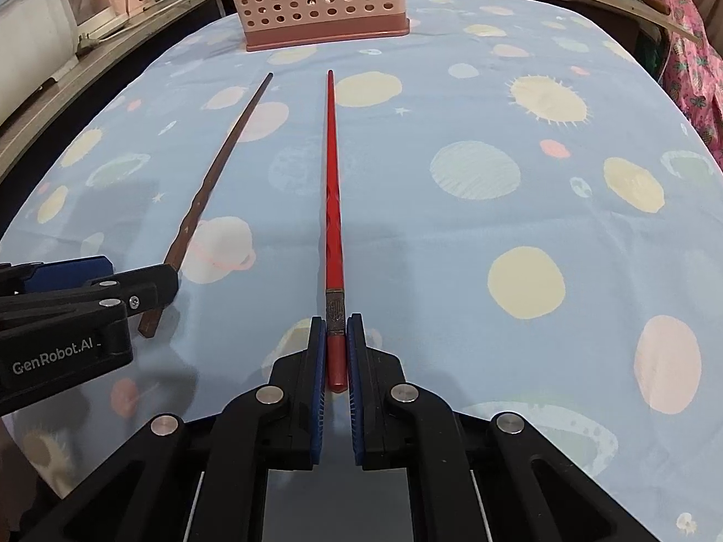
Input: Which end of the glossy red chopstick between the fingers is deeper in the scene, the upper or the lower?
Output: upper
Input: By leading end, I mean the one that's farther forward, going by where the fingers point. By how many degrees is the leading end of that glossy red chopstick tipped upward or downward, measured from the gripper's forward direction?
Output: 37° up
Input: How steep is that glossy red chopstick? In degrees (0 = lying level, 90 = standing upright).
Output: 2°
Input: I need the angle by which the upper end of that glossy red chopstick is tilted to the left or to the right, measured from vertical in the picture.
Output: 1° left
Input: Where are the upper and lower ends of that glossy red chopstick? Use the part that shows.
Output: <330, 70> and <337, 392>
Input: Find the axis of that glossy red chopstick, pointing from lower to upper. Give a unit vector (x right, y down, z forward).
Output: (-0.07, -0.83, 0.55)
